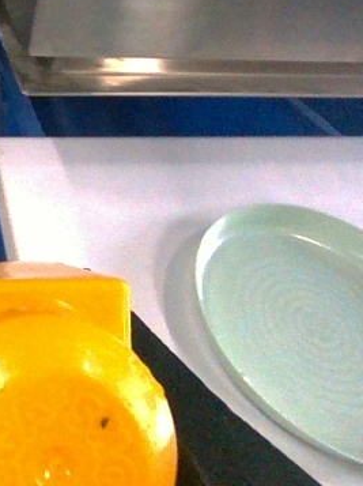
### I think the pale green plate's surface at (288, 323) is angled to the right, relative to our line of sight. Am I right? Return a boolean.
true

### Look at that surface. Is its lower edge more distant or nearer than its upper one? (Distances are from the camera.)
nearer

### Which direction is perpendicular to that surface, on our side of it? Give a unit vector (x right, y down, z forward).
x=0.40, y=-0.56, z=-0.73

